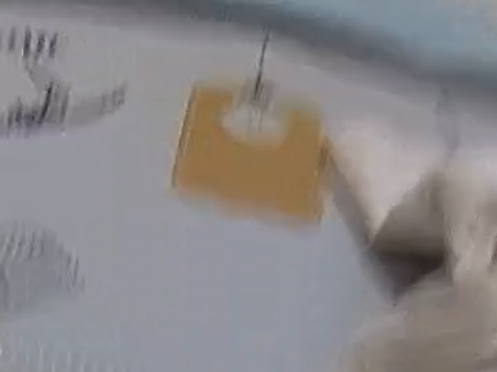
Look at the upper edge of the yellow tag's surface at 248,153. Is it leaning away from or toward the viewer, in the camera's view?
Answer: Away from the viewer
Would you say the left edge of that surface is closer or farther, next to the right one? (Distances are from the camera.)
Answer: Closer
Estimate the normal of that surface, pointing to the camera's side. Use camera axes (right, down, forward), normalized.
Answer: [0.26, -0.84, -0.47]
